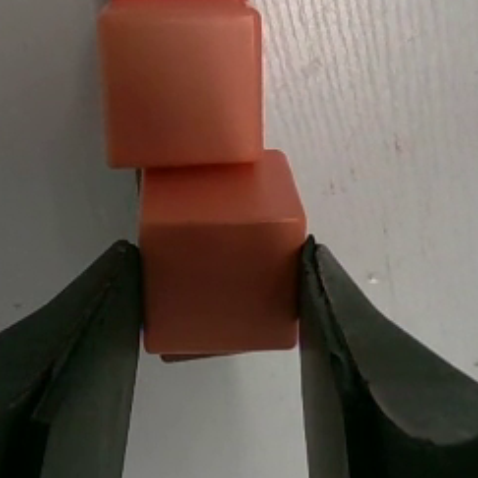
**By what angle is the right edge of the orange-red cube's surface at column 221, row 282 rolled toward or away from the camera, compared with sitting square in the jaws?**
Away from the camera by 7 degrees

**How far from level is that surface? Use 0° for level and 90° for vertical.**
8 degrees

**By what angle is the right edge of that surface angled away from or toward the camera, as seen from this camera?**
Away from the camera by 6 degrees

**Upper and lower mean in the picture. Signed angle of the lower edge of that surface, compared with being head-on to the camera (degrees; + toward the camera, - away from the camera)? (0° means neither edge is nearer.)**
-33

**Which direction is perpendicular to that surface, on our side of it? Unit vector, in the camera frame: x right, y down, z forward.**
[0.10, 0.50, -0.86]

